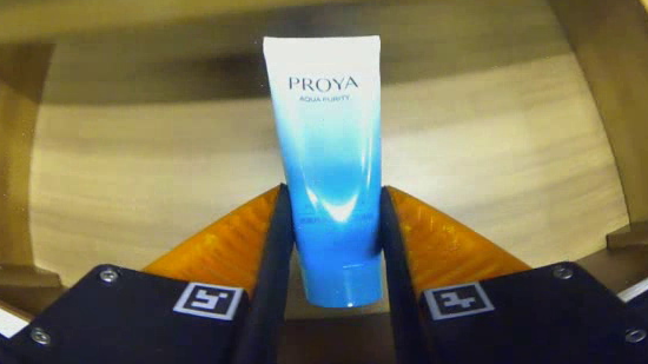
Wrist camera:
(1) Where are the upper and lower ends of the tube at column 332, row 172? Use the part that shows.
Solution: column 322, row 33 and column 343, row 308
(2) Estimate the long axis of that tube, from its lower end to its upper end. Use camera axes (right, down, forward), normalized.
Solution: [-0.06, -0.91, -0.42]
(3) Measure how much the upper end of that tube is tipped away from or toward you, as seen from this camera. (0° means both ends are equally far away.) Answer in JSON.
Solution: {"direction": "toward", "degrees": 28}
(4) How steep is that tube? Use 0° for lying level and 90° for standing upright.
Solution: 31°
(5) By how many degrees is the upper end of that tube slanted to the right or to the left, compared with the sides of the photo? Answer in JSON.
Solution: {"direction": "left", "degrees": 4}
